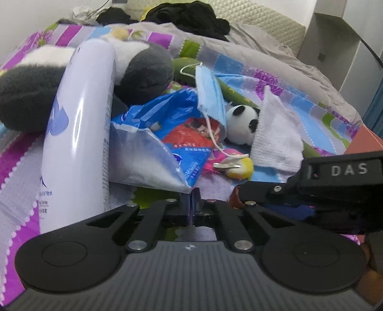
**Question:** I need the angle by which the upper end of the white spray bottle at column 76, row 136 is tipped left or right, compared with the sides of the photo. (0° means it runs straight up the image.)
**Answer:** Right by 7 degrees

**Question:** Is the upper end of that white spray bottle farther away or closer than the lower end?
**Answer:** Farther away

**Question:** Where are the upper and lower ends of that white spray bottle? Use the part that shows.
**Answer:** column 100, row 39 and column 76, row 236

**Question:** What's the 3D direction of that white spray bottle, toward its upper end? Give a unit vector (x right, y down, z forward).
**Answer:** x=-0.16, y=-0.93, z=0.33

